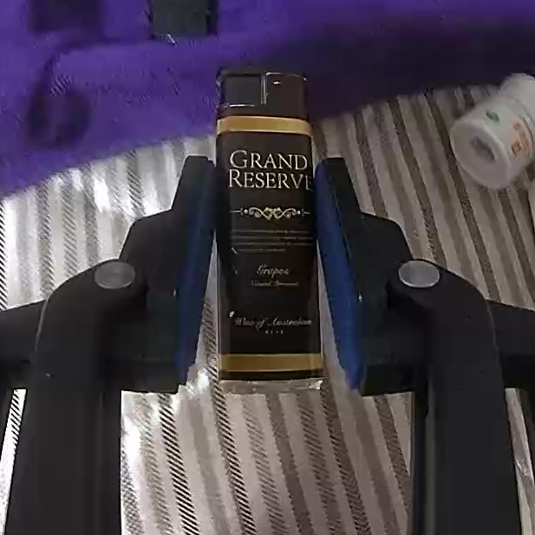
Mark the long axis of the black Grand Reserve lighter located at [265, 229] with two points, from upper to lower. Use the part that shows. [262, 68] and [269, 389]
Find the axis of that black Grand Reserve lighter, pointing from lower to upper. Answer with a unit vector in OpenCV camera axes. [-0.02, -1.00, 0.06]
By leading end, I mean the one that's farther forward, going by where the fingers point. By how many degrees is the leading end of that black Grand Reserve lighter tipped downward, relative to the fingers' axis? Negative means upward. -46
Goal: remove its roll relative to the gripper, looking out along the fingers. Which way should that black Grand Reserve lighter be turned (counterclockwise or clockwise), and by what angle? Turn it CW by 2°.
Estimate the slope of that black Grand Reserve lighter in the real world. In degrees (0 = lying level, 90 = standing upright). 5°.
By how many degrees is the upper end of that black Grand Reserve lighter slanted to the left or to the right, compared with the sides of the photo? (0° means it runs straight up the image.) Left by 1°.
